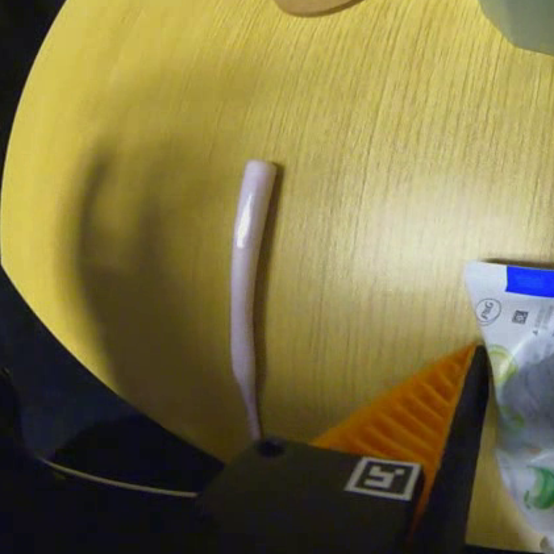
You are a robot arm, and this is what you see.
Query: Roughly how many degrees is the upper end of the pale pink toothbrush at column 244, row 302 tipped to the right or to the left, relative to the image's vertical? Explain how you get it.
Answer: Ends: upper column 262, row 161; lower column 255, row 443
Result: To the right by 1°.
